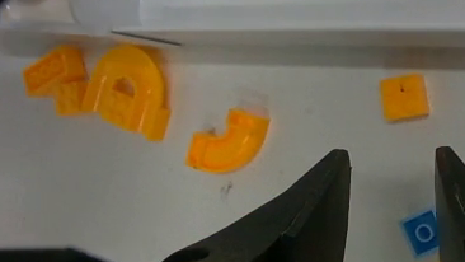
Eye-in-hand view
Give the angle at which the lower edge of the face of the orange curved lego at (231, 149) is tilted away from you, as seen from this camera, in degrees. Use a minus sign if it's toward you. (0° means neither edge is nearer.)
10
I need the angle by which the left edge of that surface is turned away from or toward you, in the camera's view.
Away by 34°.
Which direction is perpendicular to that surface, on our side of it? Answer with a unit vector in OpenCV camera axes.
[-0.56, 0.11, -0.82]
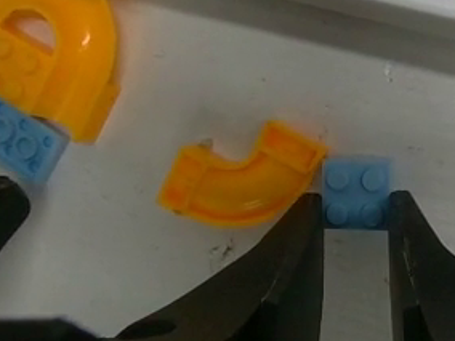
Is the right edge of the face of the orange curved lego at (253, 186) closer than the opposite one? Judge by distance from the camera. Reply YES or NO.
YES
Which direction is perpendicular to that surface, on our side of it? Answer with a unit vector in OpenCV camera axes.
[-0.33, 0.19, -0.92]
